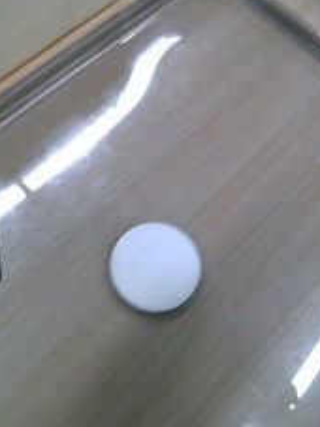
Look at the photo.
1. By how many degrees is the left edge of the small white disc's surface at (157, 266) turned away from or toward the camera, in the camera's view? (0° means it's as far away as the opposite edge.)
4 degrees toward
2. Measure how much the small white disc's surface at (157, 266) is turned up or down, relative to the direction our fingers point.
38 degrees up
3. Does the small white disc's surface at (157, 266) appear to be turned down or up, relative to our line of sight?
up
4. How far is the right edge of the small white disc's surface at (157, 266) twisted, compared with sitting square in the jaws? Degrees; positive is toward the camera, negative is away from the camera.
-5
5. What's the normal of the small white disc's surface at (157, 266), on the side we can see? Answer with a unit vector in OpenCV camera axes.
x=0.07, y=-0.33, z=-0.94
